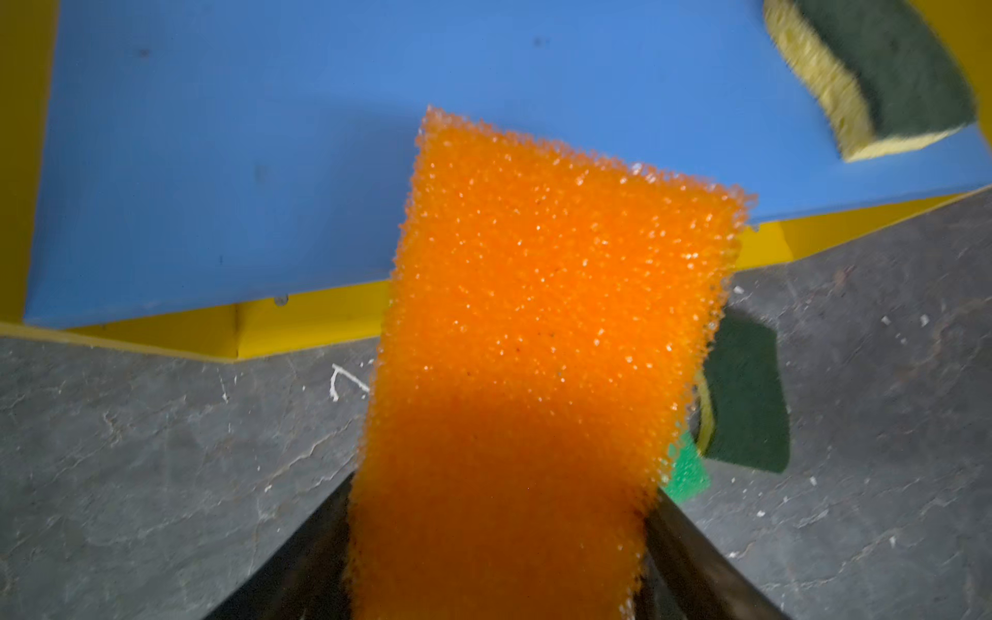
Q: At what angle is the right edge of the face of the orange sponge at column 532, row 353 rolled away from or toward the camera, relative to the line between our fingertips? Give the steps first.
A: Normal (right, down, forward): x=-0.01, y=0.08, z=-1.00
Line between the fingertips: x=1.00, y=0.00, z=0.01
Result: Toward the camera by 1 deg.
